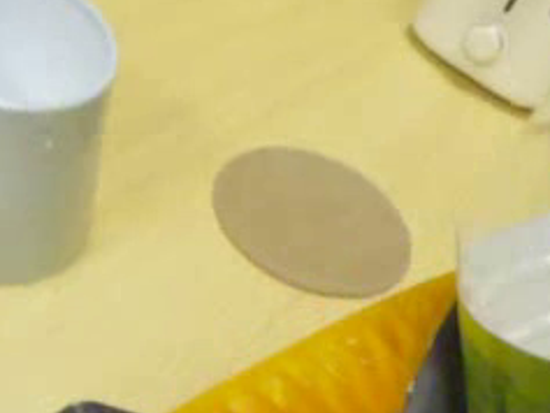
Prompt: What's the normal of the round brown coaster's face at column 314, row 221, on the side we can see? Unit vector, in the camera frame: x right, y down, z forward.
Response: x=0.37, y=-0.64, z=-0.67

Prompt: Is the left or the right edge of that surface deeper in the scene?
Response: right

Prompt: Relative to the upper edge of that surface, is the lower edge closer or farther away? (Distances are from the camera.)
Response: closer

